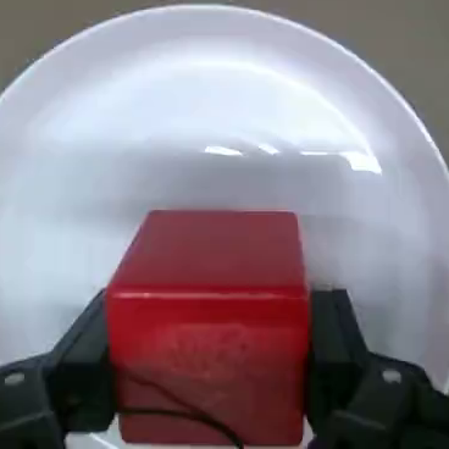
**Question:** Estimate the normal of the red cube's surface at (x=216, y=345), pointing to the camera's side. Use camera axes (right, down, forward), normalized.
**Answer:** x=-0.07, y=0.35, z=-0.93

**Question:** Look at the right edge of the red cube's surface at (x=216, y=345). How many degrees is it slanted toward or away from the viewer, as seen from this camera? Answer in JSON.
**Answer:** {"direction": "toward", "degrees": 5}

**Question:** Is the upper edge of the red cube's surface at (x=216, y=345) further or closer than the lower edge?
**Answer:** closer

